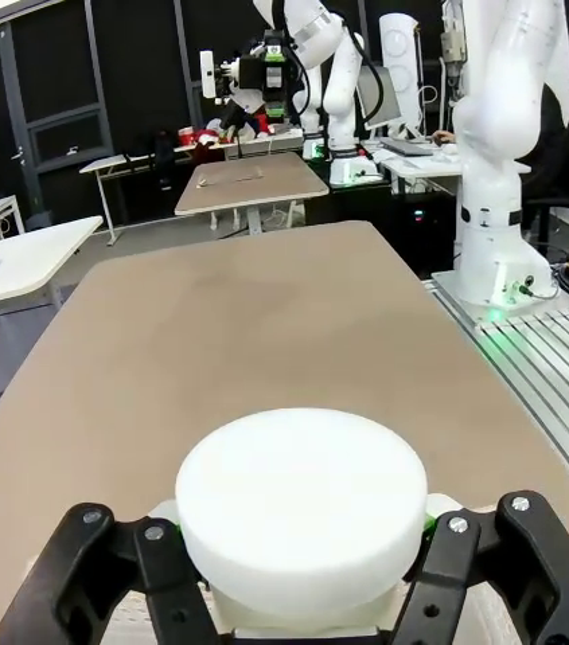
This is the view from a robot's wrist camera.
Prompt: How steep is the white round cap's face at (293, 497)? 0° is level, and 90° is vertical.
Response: 3°

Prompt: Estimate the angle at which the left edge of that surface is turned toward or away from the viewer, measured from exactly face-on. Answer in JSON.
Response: {"direction": "away", "degrees": 5}

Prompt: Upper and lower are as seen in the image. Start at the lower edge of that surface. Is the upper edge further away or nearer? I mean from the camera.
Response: further away

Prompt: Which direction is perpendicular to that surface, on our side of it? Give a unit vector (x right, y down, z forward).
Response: x=-0.07, y=-0.88, z=-0.46

